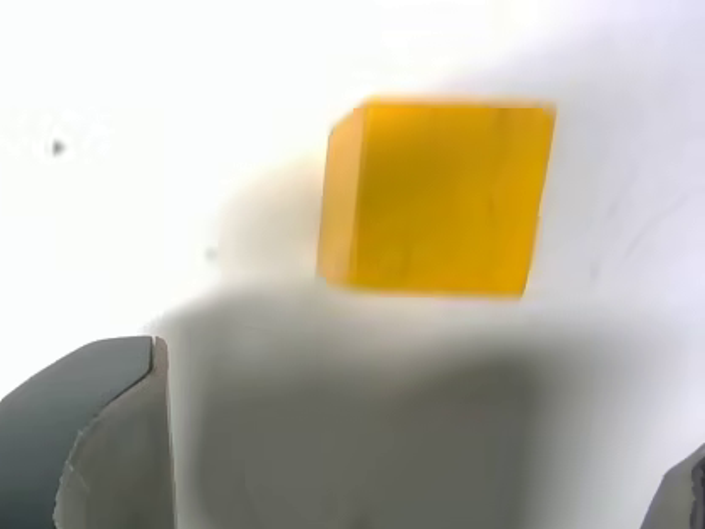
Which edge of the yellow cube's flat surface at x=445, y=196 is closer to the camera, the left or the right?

Left

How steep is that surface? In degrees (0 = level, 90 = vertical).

2 degrees

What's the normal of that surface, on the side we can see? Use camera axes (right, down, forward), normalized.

(0.20, 0.04, -0.98)

